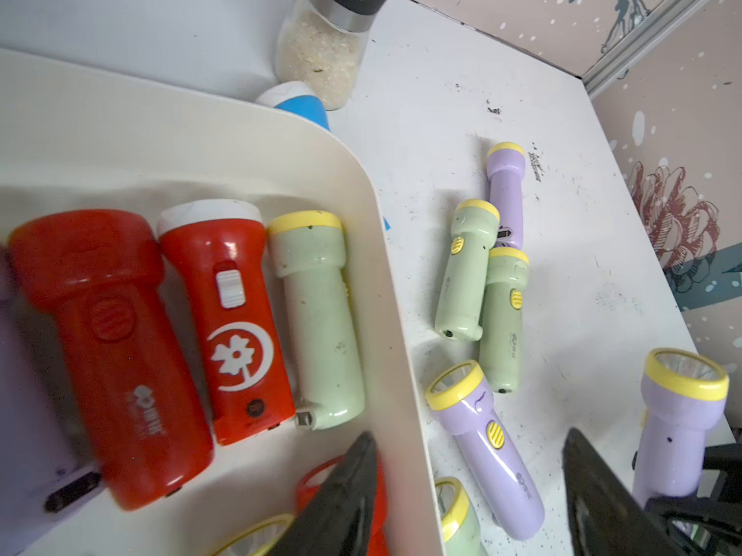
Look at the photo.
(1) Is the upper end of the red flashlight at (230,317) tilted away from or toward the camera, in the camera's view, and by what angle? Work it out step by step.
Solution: Ends: upper (204,199); lower (256,434)
Axis, lower to upper (right, down, forward): x=-0.25, y=-0.97, z=0.06
Result: 3 deg away.
